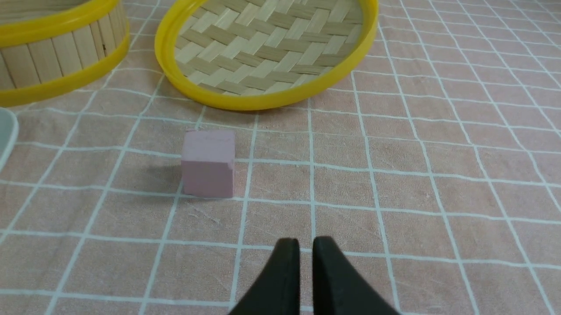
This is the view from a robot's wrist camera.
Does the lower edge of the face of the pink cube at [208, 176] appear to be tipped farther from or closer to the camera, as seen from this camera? Farther from the camera
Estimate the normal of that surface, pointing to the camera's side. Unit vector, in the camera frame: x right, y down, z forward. [0.00, 0.66, -0.75]
